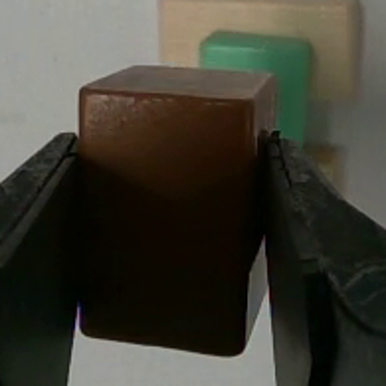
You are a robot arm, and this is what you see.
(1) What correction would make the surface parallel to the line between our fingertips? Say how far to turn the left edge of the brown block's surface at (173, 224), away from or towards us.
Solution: Turn it towards us by 9 deg.
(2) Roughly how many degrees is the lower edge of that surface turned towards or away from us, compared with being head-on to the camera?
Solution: Away by 18 deg.
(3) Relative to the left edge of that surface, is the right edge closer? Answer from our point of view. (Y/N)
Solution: Y
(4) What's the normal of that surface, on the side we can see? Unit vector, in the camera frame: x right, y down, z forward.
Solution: [-0.17, 0.27, -0.95]
